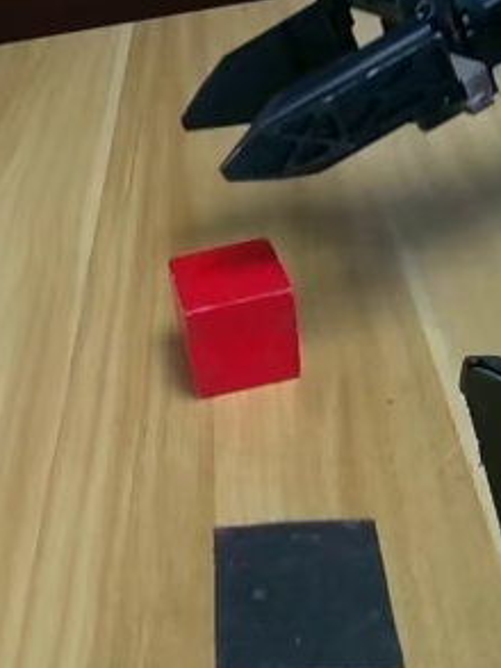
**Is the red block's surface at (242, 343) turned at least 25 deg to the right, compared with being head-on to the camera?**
no

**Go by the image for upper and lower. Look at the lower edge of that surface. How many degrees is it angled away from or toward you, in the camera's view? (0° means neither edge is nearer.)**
away by 29 deg

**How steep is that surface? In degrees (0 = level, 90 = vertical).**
83 deg

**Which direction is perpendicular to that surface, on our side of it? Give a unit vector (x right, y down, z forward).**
x=0.25, y=0.46, z=-0.85

